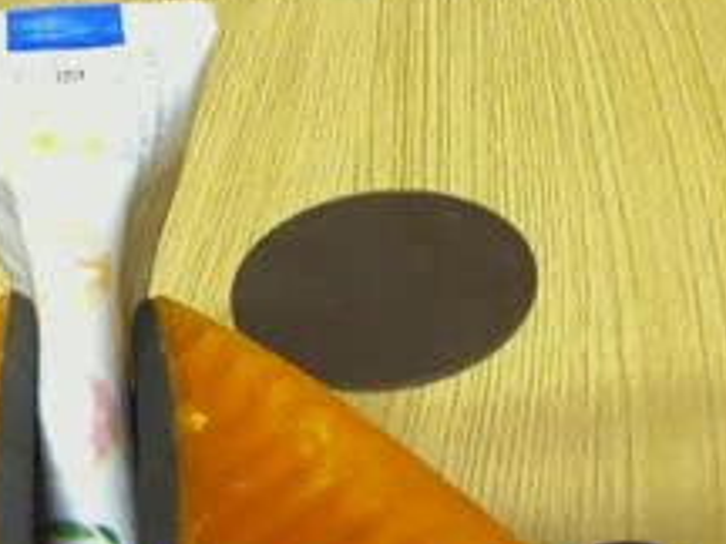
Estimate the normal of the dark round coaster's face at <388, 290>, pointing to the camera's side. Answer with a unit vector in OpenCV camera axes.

[-0.07, -0.65, -0.75]

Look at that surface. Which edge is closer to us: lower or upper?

The lower edge

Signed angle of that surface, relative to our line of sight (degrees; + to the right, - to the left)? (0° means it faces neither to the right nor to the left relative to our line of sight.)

-4

